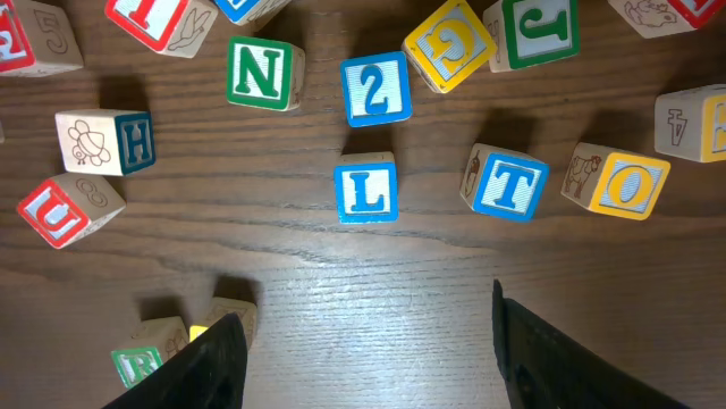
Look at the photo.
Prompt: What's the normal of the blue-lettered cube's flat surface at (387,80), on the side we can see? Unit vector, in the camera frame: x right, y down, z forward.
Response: [-0.05, 0.30, -0.95]

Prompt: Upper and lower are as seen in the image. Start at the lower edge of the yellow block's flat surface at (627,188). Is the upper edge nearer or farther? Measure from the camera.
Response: Nearer.

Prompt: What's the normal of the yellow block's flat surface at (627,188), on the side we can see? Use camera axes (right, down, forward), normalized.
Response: [-0.06, 0.30, -0.95]

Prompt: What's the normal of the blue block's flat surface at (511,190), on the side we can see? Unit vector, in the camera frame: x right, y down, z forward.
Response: [-0.04, 0.30, -0.95]

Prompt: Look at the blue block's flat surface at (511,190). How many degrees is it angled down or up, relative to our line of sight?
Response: Down by 16°.

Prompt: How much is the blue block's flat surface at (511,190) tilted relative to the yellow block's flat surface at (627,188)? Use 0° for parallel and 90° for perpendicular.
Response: 1°.

